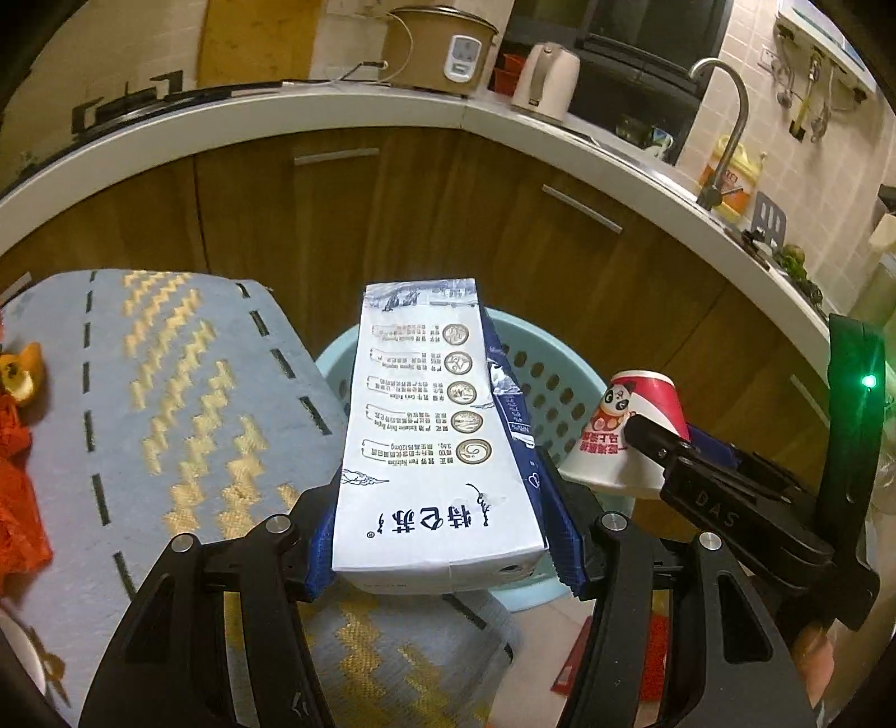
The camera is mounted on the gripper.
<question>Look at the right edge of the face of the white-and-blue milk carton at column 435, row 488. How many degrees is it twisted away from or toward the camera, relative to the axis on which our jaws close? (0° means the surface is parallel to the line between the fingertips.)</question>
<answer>0°</answer>
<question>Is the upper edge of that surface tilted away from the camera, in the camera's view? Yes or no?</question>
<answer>yes</answer>
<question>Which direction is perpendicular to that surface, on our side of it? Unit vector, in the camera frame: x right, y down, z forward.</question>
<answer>x=0.01, y=-0.77, z=-0.64</answer>
